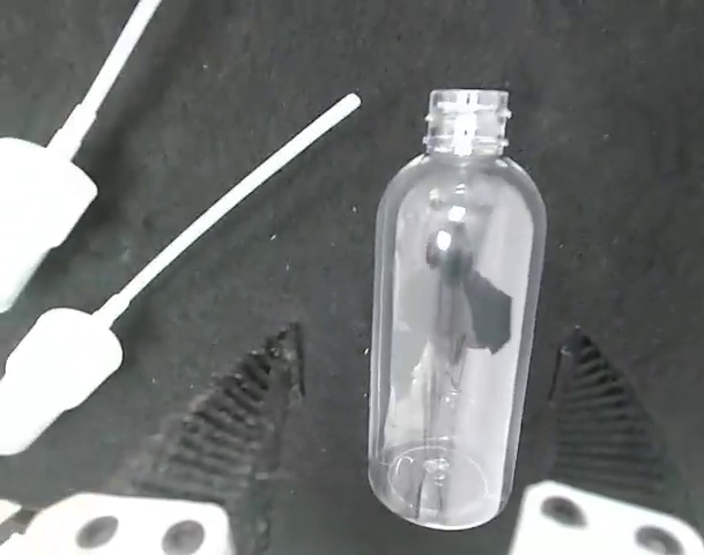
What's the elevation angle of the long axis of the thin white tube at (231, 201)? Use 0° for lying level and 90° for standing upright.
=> 3 degrees
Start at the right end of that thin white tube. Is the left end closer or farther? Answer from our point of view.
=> farther
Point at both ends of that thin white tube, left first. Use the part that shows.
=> (98, 315) and (355, 93)
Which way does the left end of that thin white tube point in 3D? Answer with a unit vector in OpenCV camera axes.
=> x=-0.76, y=0.64, z=0.09
